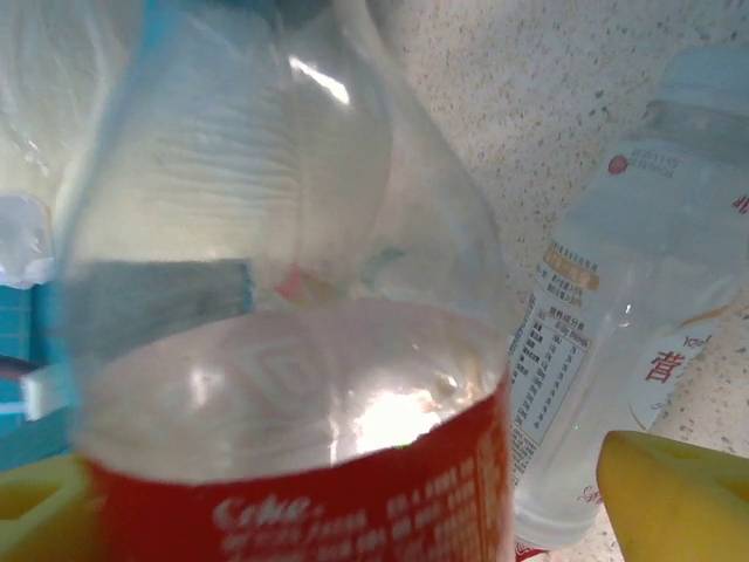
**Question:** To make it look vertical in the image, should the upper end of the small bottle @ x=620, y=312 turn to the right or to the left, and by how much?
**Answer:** turn it 25 degrees left

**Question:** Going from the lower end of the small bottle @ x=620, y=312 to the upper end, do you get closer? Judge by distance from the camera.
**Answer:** yes

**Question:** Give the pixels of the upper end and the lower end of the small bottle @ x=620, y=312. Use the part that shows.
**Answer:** x=741, y=48 and x=516, y=537

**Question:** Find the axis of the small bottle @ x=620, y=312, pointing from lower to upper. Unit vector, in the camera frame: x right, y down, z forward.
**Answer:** (0.26, -0.92, -0.28)

